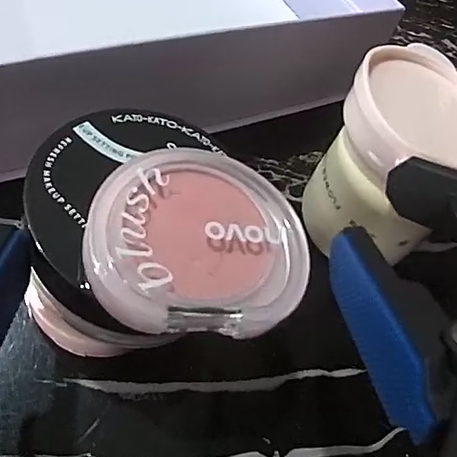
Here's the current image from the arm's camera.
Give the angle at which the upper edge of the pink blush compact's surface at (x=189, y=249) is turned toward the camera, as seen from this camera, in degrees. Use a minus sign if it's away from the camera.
-25

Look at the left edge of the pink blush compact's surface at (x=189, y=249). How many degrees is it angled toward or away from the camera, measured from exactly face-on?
Toward by 19 degrees

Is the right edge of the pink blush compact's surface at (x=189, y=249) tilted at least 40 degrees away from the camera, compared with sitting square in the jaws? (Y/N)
N

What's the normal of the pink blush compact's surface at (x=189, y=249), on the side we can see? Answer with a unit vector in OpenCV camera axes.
x=0.36, y=-0.44, z=-0.82

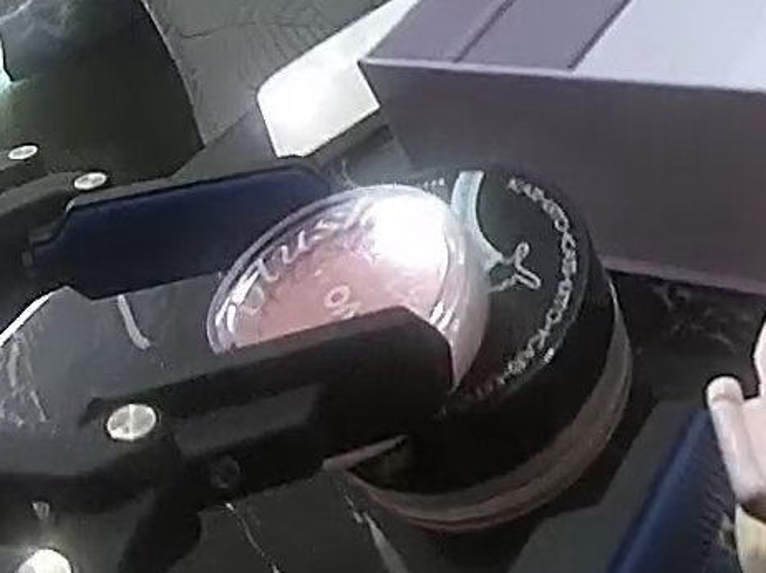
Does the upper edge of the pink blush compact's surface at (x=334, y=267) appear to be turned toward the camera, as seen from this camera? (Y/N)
N

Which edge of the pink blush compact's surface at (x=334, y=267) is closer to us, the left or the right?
Right

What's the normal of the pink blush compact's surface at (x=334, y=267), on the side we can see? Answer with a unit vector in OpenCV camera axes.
x=-0.52, y=-0.57, z=-0.64

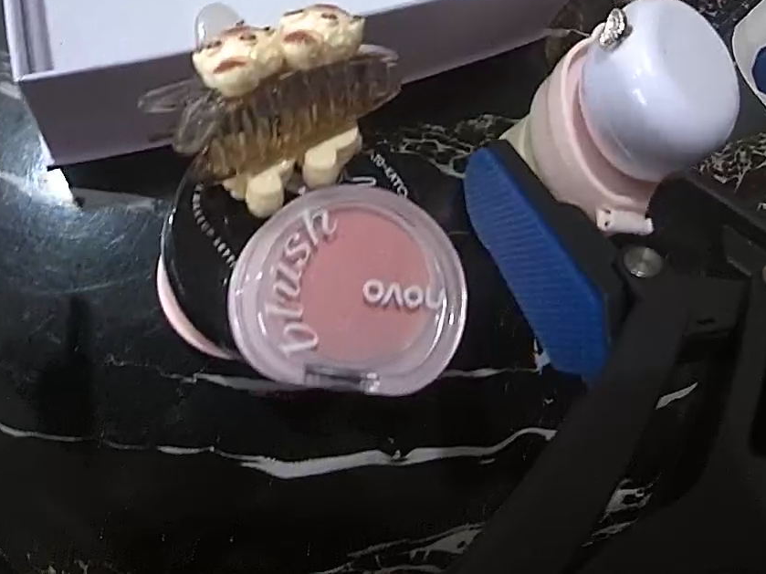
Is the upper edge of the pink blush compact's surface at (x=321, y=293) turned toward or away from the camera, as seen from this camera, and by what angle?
Away by 6 degrees

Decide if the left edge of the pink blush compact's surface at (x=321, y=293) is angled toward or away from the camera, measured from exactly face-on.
Toward

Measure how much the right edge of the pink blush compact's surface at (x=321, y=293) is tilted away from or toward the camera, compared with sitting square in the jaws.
Away by 12 degrees

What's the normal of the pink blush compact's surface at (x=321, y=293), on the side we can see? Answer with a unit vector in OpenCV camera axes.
x=0.45, y=-0.11, z=-0.89

